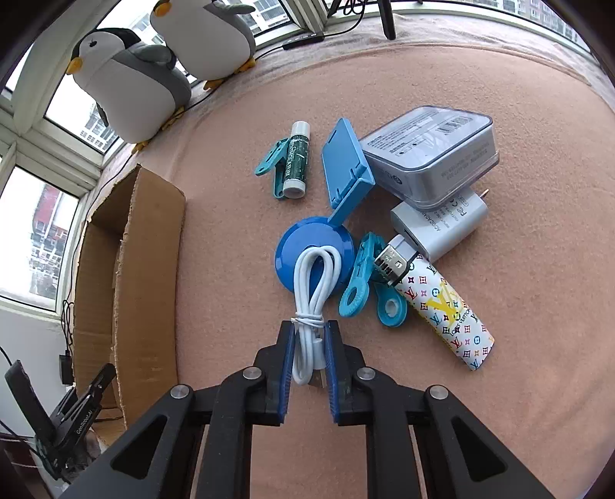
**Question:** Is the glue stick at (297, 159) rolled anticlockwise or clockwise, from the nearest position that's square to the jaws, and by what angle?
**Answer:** 4° clockwise

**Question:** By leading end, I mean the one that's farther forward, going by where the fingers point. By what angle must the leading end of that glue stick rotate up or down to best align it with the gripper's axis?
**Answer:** turn it 61° down

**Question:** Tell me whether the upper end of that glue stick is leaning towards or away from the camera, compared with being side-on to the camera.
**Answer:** away

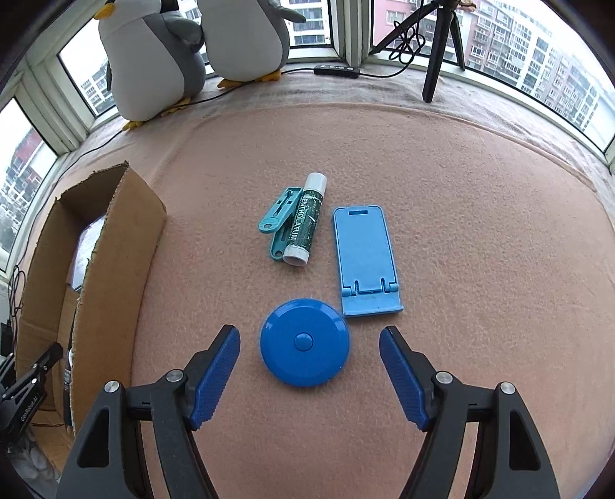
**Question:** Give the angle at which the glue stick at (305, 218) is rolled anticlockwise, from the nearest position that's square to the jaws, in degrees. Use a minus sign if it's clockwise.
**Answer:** -14

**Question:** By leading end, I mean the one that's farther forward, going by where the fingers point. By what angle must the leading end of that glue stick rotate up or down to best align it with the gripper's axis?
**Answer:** turn it 54° down

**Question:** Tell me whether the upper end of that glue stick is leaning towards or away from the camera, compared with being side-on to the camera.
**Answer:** away

